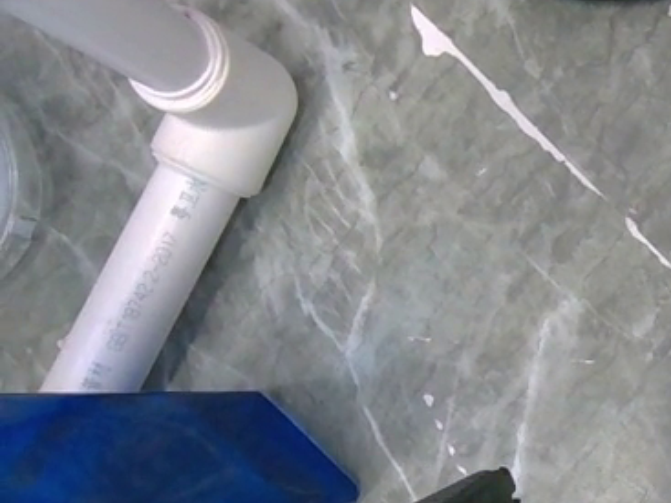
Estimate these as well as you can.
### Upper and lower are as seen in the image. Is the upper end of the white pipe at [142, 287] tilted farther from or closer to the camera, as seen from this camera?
closer

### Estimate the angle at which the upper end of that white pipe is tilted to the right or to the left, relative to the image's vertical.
right by 27°

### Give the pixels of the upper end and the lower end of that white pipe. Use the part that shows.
[199, 177] and [82, 403]

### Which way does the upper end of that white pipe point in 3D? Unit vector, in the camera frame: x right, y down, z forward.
x=0.45, y=-0.89, z=-0.13

